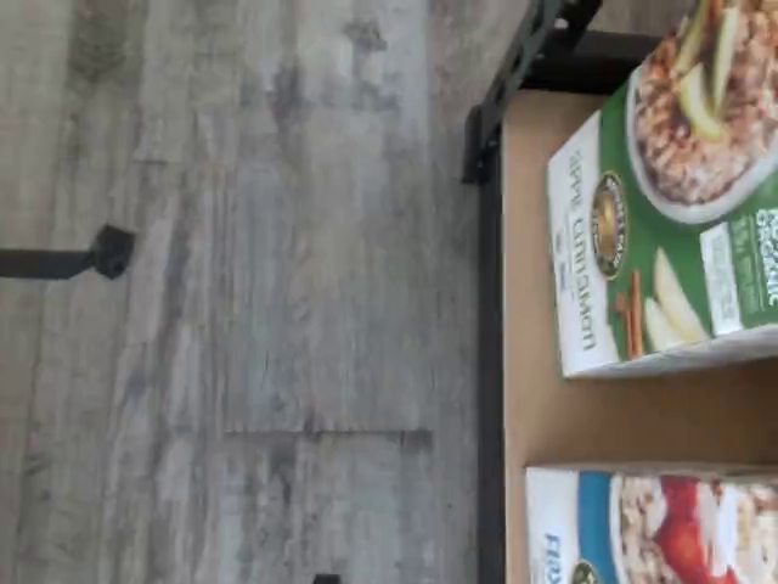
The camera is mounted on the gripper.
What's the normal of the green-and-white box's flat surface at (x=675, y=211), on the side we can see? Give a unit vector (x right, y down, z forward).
x=-0.99, y=0.00, z=-0.15
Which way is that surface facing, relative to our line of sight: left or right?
Left
